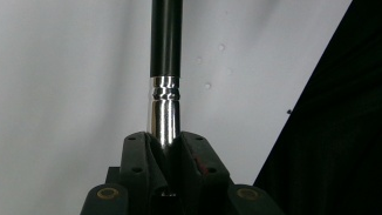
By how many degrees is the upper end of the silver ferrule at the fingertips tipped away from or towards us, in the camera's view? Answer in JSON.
{"direction": "towards", "degrees": 8}
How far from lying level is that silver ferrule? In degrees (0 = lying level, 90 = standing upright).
1°
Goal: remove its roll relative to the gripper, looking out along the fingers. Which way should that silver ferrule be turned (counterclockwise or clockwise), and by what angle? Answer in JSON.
{"turn": "CW", "degrees": 4}
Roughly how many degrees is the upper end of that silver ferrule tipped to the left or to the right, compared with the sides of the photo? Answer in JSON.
{"direction": "left", "degrees": 2}
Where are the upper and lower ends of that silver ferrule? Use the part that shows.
(163, 76) and (166, 153)
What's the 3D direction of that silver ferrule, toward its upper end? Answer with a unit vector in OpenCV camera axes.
[-0.03, -0.99, -0.10]
